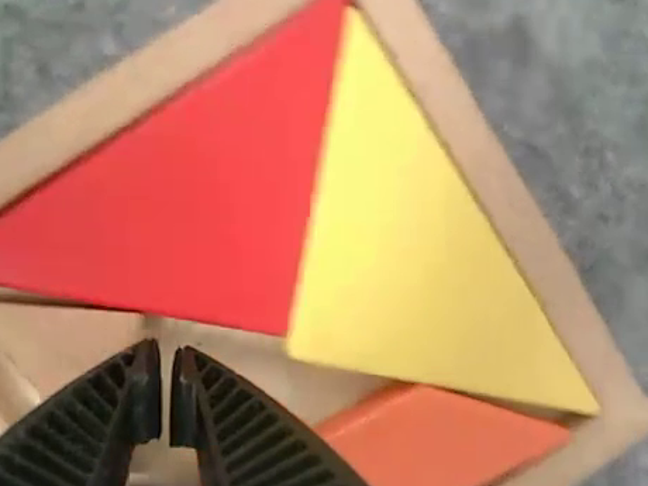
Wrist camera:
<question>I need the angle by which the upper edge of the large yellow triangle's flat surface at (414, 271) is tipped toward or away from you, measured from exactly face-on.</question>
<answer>4° toward</answer>
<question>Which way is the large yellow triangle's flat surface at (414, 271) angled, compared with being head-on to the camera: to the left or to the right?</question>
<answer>right</answer>
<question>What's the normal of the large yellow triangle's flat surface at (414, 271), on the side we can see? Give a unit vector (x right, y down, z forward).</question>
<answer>[0.30, 0.03, -0.95]</answer>
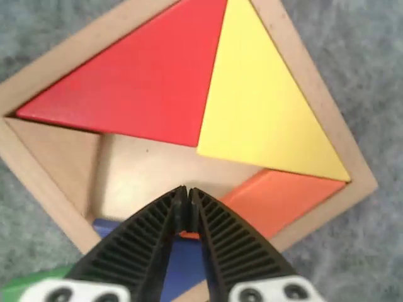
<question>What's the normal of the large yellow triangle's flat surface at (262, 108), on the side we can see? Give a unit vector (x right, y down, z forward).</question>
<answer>[0.11, 0.18, -0.98]</answer>
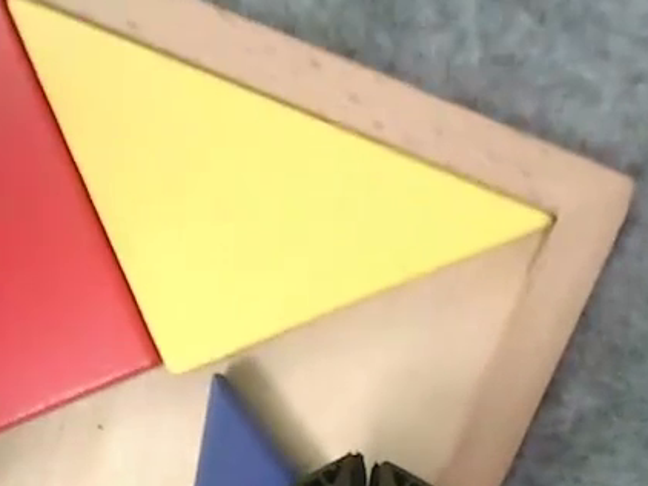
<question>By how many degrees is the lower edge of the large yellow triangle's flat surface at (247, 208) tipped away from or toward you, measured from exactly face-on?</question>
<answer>6° toward</answer>
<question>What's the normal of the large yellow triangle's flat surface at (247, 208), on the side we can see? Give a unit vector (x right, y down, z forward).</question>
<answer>[-0.20, -0.05, -0.98]</answer>
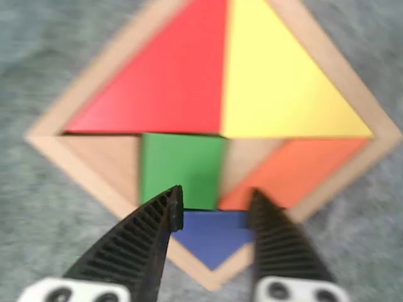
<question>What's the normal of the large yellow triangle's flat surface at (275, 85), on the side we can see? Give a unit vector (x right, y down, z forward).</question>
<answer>[0.02, 0.28, -0.96]</answer>
